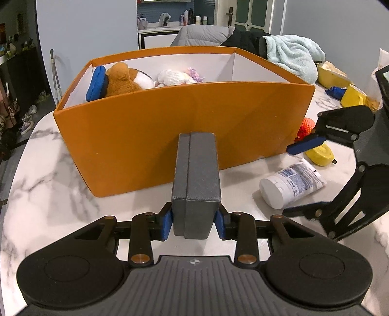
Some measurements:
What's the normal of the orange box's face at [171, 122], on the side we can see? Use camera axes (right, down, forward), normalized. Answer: [0.34, 0.66, -0.67]
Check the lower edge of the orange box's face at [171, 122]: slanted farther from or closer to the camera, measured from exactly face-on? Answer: Farther.
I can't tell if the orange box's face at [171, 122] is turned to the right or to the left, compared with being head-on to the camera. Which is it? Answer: Right.
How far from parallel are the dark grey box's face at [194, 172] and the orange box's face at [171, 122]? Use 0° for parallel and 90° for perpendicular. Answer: 88°.
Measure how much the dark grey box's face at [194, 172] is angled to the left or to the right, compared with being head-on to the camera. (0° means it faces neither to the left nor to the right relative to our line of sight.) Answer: 1° right.
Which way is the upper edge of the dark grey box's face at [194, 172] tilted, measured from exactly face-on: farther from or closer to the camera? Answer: Farther.
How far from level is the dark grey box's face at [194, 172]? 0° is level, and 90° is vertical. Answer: 2°.
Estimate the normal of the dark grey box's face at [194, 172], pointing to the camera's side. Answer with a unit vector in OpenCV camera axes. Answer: [0.02, -0.74, -0.67]
